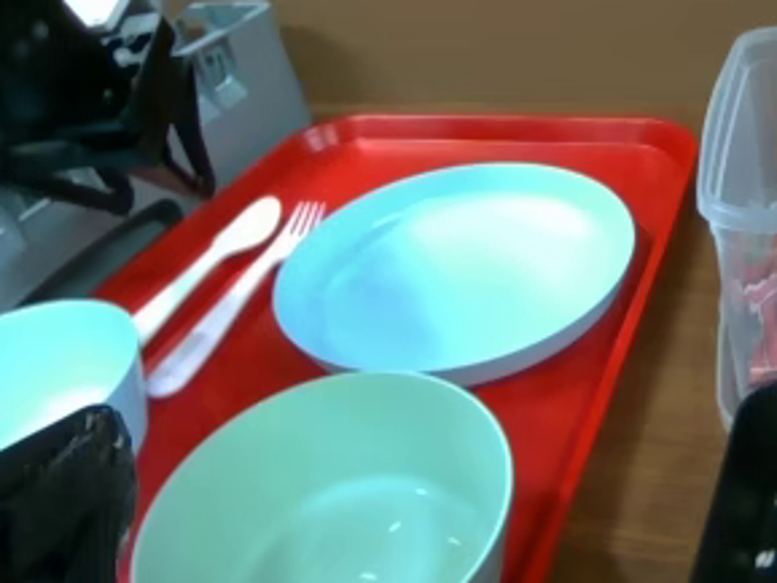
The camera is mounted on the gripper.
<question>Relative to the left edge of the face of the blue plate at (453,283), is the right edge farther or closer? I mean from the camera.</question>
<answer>closer</answer>
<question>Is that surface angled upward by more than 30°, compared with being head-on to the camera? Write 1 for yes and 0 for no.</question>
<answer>1</answer>
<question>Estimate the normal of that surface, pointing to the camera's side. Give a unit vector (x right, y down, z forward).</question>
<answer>x=-0.23, y=-0.80, z=-0.56</answer>
